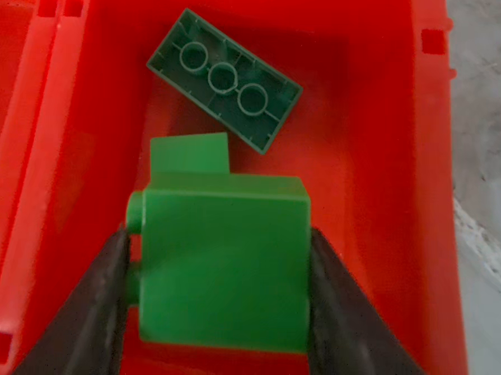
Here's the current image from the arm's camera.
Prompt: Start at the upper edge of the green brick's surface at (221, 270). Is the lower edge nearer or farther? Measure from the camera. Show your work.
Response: Normal (right, down, forward): [0.01, 0.31, -0.95]
Result: farther

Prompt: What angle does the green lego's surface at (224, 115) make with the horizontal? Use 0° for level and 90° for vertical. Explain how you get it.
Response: Normal (right, down, forward): [0.00, 0.09, -1.00]
Up: [-0.01, 0.07, -1.00]
Result: 1°

